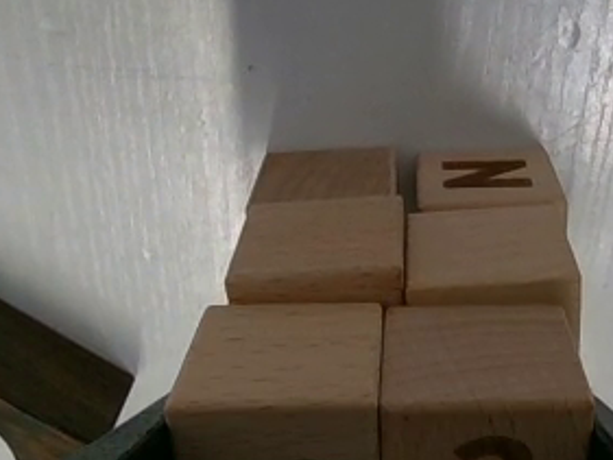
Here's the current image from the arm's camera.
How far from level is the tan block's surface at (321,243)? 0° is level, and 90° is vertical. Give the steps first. Normal (right, down, forward): (-0.12, -0.88, -0.46)
Up: (-0.09, 0.45, -0.89)
Result: 89 deg
